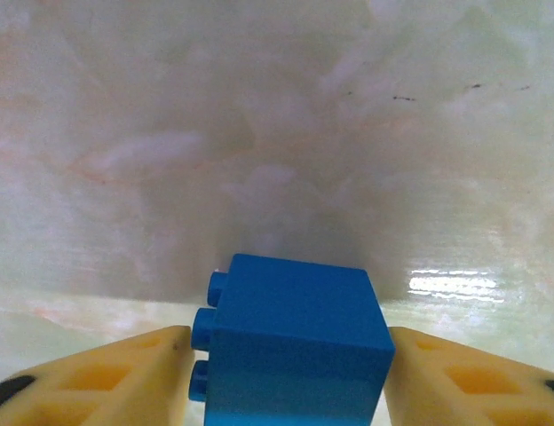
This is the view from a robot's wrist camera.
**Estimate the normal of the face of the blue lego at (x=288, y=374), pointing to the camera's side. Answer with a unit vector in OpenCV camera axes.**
x=-0.04, y=0.34, z=-0.94

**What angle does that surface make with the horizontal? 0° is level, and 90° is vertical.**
1°

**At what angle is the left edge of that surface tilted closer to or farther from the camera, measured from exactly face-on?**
1° farther

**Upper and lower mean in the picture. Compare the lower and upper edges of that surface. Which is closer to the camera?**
upper

